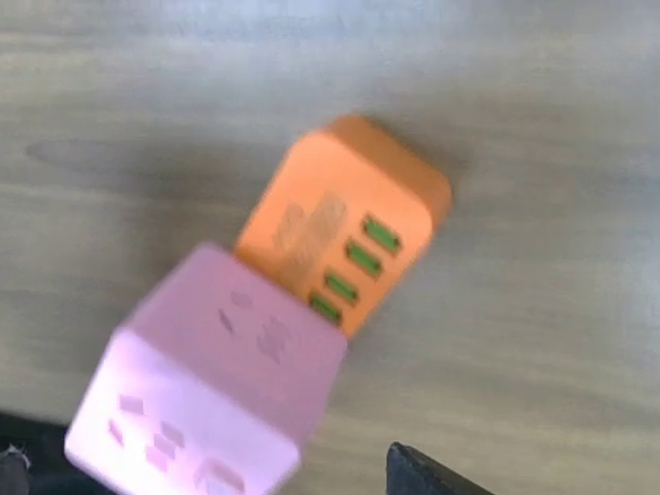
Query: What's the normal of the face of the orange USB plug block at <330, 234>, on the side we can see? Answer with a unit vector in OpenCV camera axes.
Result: (-0.27, 0.29, -0.92)
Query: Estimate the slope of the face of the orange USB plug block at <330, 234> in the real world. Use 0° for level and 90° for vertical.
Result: 3°
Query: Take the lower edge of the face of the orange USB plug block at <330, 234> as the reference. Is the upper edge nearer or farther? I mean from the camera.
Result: Nearer
